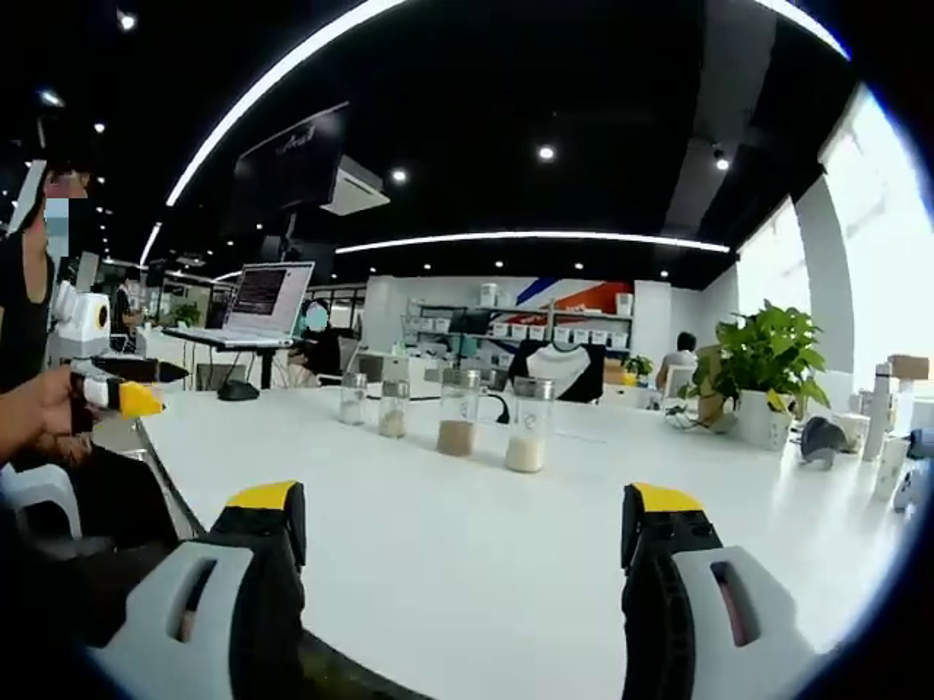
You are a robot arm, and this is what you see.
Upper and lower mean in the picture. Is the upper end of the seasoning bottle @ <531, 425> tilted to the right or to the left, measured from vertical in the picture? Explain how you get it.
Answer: Ends: upper <539, 378>; lower <522, 471>
Result: Right.
